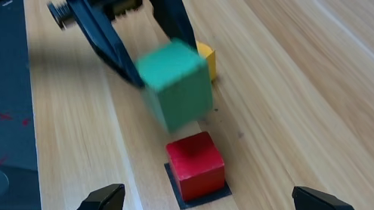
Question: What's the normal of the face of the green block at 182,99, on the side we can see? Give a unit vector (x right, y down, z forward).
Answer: x=0.51, y=0.50, z=-0.70

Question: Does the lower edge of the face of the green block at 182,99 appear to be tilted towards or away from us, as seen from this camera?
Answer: away from us

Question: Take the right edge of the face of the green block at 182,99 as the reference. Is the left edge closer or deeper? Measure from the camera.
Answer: closer

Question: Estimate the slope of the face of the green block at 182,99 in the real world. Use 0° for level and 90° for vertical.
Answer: 84°

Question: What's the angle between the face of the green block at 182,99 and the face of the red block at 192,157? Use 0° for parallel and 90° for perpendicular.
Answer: 83°

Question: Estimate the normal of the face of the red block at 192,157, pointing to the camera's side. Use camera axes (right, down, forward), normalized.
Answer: x=-0.08, y=-0.68, z=-0.72

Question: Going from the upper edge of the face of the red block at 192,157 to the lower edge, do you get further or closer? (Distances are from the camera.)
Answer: closer

